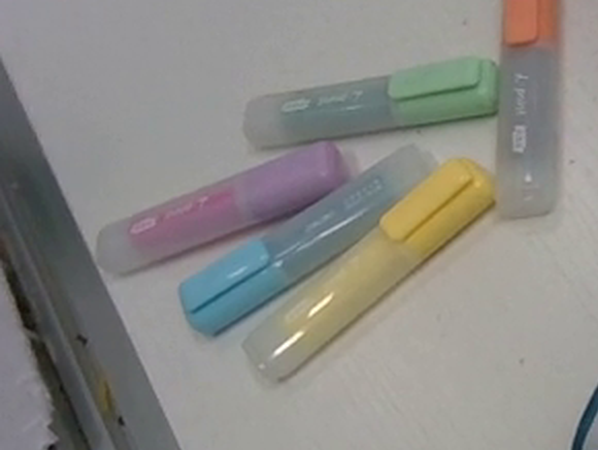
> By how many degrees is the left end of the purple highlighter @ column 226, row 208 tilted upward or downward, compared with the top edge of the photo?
21 deg downward.
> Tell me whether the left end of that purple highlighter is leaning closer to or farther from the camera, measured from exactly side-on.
Farther from the camera.
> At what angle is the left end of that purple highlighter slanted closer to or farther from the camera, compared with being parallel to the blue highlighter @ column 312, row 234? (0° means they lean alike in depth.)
17 deg farther from the camera.
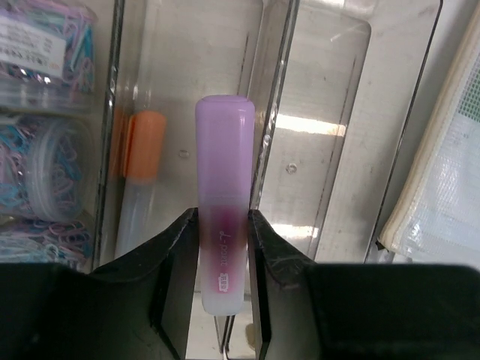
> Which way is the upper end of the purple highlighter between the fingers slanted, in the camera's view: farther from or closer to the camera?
Closer to the camera.
